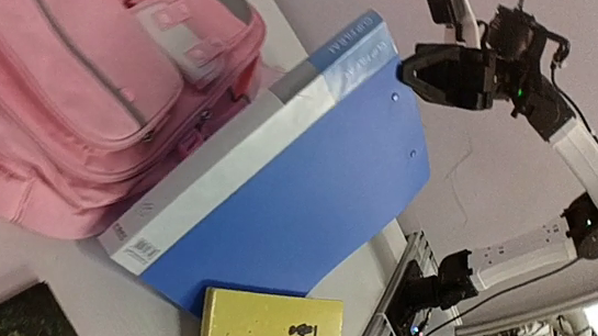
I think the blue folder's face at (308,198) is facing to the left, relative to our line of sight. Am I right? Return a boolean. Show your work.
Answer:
Normal (right, down, forward): (0.52, 0.43, -0.74)
Result: False
